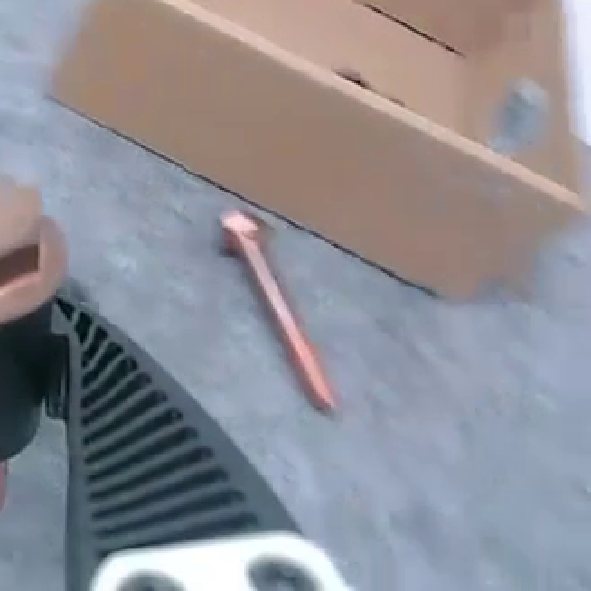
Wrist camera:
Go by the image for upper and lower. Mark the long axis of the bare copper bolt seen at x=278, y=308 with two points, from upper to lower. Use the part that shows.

x=231, y=212 and x=329, y=411

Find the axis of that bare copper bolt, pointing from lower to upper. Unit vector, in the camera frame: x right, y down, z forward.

[-0.41, -0.89, 0.21]

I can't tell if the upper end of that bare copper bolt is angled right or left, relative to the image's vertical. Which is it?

Left.

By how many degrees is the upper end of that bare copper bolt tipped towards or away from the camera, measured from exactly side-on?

Away from the camera by 12 degrees.

